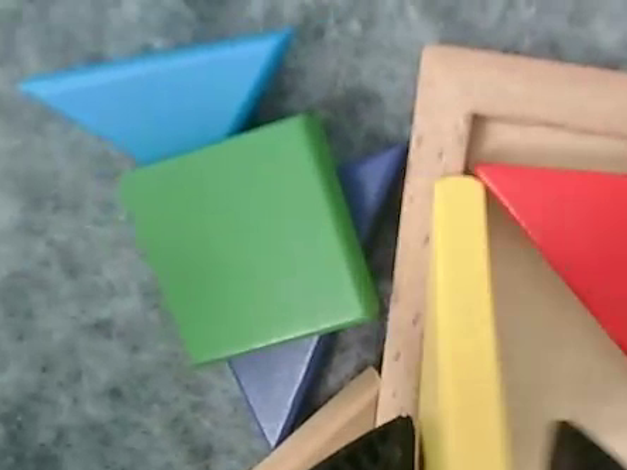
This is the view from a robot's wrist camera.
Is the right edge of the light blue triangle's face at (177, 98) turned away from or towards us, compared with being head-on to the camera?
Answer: Towards us
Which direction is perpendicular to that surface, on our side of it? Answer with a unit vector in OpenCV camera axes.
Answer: (-0.28, 0.19, -0.94)
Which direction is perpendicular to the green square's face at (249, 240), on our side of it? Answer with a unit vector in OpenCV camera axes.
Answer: (-0.33, 0.12, -0.94)
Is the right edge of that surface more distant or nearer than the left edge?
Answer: Nearer
